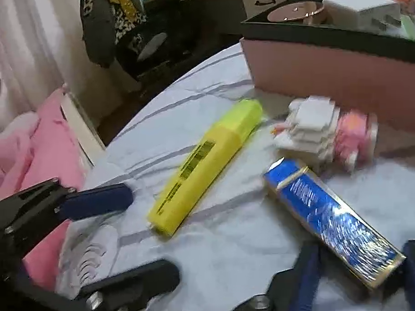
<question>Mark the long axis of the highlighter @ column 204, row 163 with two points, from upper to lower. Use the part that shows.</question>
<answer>column 257, row 101 and column 157, row 230</answer>
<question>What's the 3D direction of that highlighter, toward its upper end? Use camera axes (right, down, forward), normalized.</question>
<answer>[0.62, -0.73, 0.30]</answer>
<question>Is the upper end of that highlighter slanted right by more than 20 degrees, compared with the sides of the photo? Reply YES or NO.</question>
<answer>YES</answer>
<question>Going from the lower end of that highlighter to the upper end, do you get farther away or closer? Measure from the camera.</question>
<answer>Farther away.</answer>
